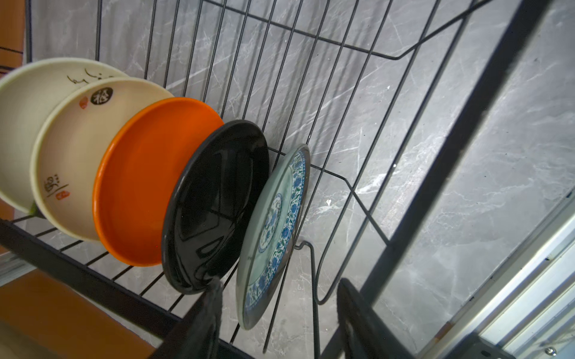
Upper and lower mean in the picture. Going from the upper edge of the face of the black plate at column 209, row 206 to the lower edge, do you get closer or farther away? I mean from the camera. farther away
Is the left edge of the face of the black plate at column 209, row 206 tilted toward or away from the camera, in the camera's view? toward
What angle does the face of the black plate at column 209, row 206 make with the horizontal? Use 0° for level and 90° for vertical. 81 degrees
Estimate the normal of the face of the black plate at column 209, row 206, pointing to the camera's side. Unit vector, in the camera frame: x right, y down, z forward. [0.93, 0.28, -0.26]
